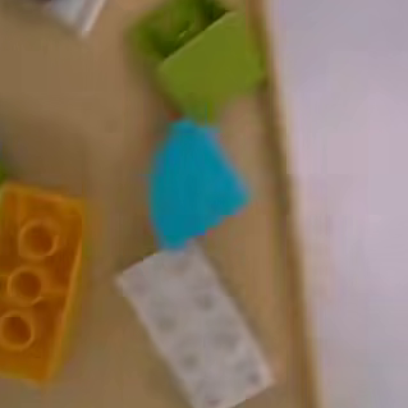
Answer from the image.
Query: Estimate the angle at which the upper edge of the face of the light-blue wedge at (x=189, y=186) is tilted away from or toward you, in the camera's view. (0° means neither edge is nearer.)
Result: toward by 3 degrees
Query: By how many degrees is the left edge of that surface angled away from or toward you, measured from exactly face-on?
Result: away by 7 degrees
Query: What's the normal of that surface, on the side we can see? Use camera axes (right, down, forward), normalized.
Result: [-0.10, 0.08, -0.99]
